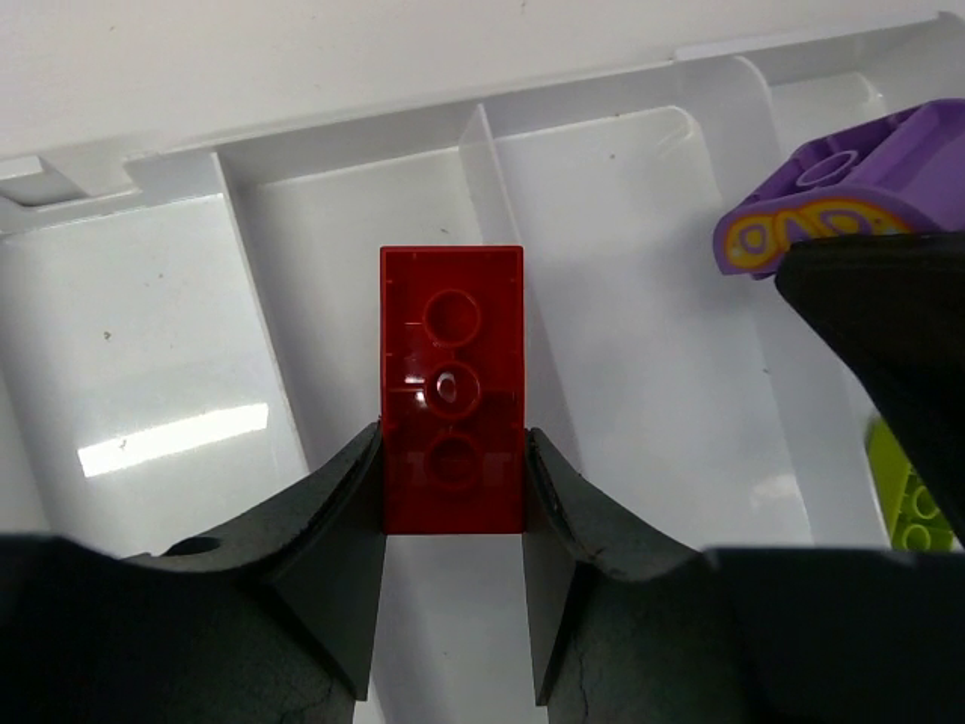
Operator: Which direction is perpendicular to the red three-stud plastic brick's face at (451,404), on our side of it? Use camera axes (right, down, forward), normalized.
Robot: x=0.03, y=-0.03, z=-1.00
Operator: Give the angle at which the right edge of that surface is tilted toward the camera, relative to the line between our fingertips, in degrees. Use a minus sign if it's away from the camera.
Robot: -2
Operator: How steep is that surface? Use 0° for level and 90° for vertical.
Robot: 12 degrees
